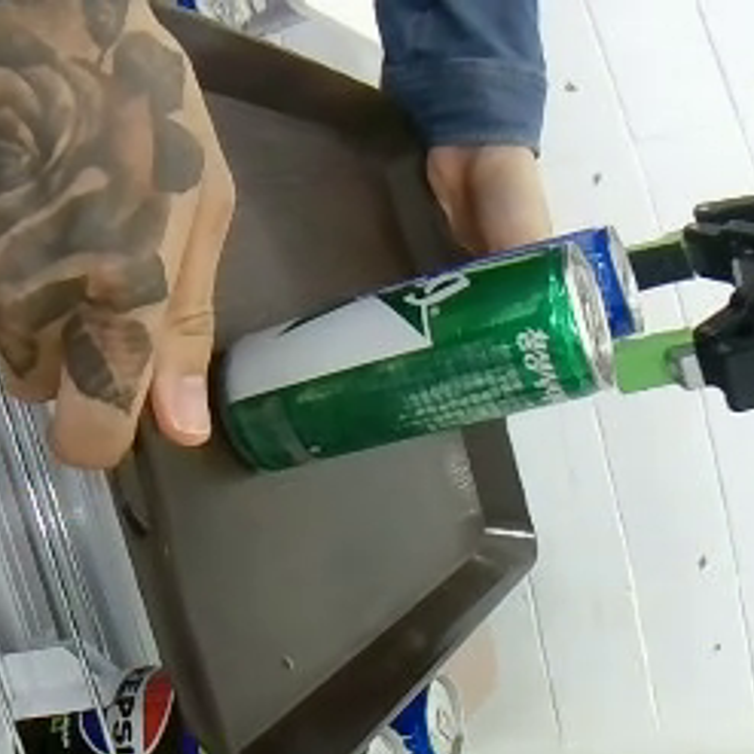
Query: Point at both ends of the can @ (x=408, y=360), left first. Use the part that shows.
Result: (x=216, y=420) and (x=603, y=307)
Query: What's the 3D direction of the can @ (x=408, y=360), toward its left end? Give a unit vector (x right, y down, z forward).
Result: x=-0.91, y=0.28, z=0.32
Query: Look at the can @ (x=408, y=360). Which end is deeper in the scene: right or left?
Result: The left end
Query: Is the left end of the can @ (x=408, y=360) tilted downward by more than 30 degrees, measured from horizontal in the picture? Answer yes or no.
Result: No
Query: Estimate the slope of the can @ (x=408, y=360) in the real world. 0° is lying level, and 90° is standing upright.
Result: 85 degrees
